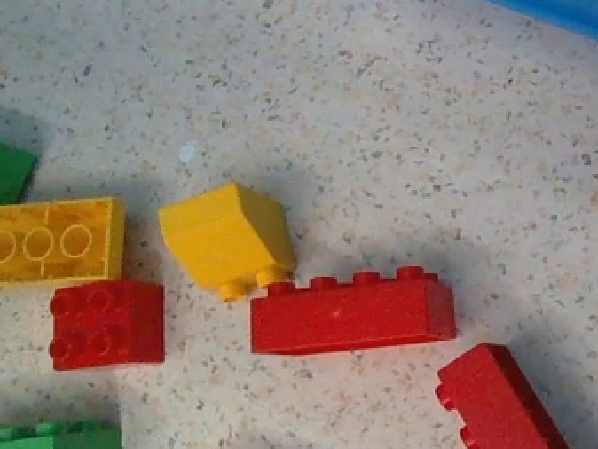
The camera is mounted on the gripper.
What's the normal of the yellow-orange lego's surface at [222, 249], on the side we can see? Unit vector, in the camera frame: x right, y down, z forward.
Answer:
[-0.18, 0.49, -0.85]
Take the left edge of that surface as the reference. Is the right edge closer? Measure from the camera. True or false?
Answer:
true
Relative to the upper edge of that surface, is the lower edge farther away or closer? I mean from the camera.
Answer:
farther away
